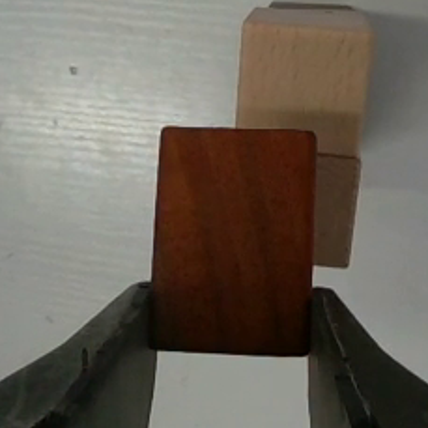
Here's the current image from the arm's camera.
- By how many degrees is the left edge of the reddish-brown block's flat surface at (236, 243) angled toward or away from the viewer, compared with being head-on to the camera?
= 4 degrees away from the viewer
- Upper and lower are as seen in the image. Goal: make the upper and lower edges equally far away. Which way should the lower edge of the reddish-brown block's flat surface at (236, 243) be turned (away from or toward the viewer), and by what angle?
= turn it 4 degrees away from the viewer
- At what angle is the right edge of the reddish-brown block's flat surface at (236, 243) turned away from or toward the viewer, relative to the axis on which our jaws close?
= 2 degrees toward the viewer
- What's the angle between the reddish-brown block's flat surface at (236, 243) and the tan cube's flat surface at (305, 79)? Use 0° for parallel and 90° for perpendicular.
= 28 degrees
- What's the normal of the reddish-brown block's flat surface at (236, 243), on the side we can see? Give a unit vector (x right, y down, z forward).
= x=-0.10, y=-0.10, z=-0.99
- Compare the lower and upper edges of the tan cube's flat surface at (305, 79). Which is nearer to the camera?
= the upper edge
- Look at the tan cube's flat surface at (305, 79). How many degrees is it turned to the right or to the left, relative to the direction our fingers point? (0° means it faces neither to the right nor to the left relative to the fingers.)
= 5 degrees to the left
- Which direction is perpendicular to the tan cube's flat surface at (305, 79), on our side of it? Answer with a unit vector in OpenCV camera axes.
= x=-0.14, y=0.37, z=-0.92
